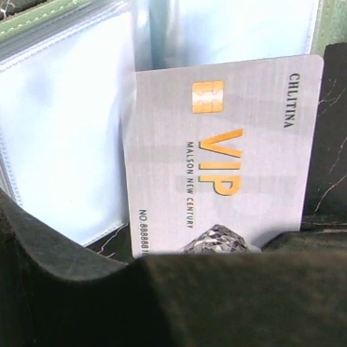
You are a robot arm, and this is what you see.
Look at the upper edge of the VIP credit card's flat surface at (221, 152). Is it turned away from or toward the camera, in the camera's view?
Toward
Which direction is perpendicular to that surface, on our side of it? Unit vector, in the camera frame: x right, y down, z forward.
[0.05, 0.55, -0.83]
